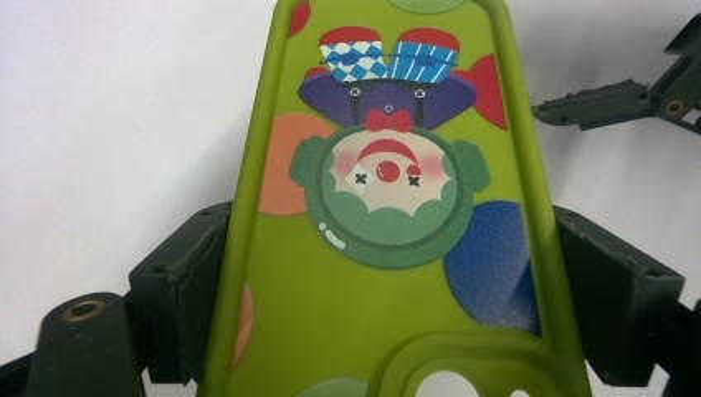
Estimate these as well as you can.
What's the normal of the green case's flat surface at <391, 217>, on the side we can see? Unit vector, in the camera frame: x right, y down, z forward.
[0.00, -0.42, -0.91]

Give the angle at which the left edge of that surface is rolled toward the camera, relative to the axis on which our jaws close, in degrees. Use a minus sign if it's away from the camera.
0

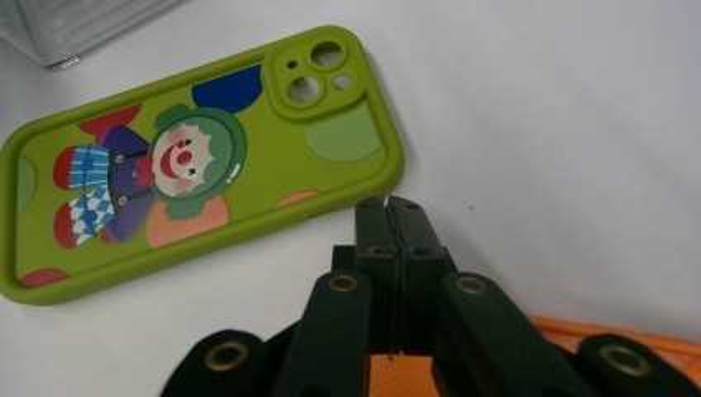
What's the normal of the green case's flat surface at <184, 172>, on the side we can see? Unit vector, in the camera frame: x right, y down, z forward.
[-0.10, -0.32, -0.94]

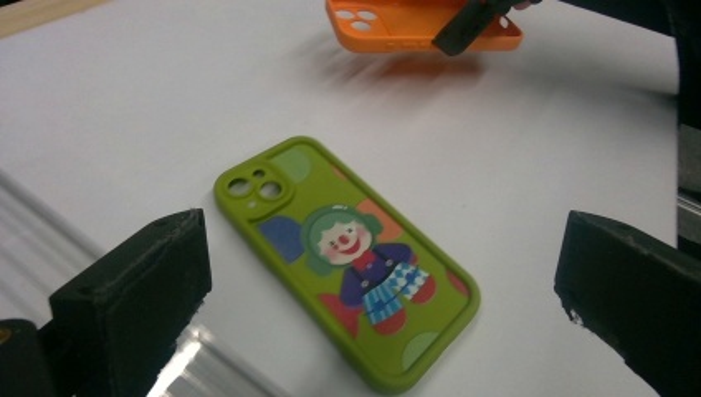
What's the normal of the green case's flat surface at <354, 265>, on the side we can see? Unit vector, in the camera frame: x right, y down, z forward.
[0.12, -0.61, -0.78]

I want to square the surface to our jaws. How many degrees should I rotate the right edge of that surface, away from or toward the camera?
Turn it 7° toward the camera

